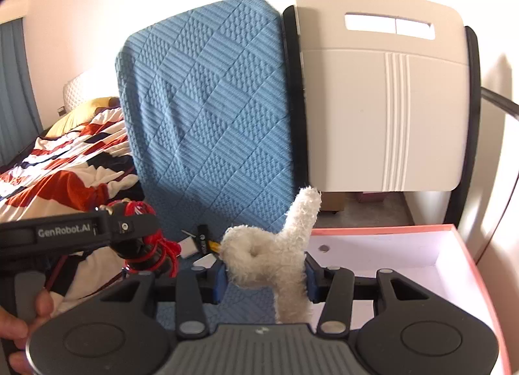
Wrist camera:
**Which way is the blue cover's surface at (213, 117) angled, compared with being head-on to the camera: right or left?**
Left.

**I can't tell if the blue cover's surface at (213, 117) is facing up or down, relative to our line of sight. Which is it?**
Down.

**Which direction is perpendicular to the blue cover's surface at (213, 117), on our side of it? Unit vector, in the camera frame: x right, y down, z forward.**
(-0.31, 0.42, -0.85)

